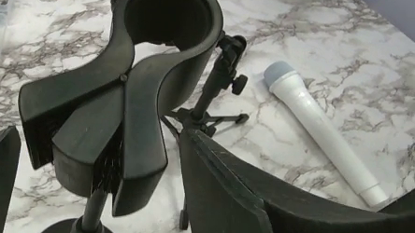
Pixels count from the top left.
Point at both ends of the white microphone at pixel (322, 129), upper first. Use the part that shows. (271, 64) and (382, 205)
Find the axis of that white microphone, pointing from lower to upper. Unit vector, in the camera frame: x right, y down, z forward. [-0.50, -0.81, 0.30]
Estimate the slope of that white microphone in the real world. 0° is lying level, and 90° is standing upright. 4 degrees
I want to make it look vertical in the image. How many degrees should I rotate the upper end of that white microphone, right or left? turn it right by 38 degrees
